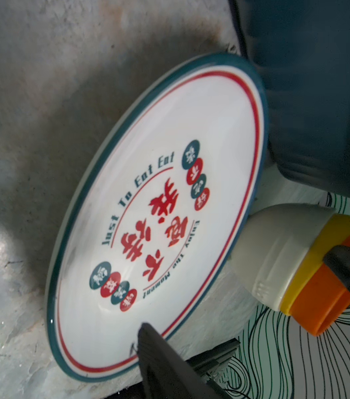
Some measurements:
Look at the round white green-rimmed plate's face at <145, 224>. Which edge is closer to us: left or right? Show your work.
Normal (right, down, forward): [0.81, 0.35, -0.47]
Result: Left.
